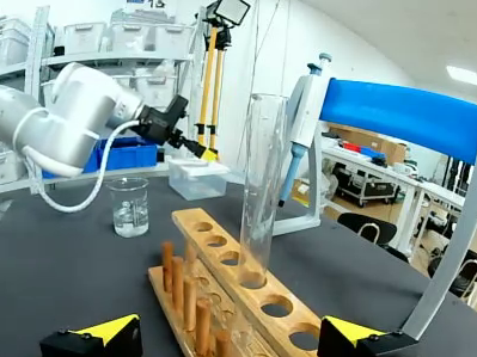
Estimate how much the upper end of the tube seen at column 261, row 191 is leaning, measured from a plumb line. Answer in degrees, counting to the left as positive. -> 2
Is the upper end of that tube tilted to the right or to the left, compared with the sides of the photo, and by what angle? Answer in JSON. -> {"direction": "right", "degrees": 6}
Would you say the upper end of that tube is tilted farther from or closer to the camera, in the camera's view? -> Closer.
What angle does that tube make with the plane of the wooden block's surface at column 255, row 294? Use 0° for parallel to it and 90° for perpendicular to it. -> 90°.
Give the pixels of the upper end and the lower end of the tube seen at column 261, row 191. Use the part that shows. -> column 270, row 95 and column 249, row 288
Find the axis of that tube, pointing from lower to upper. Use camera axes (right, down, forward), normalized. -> x=0.07, y=-0.96, z=-0.28
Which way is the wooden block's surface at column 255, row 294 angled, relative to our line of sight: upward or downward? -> Up.
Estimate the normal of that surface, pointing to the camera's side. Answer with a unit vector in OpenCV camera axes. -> x=0.07, y=-0.96, z=-0.28
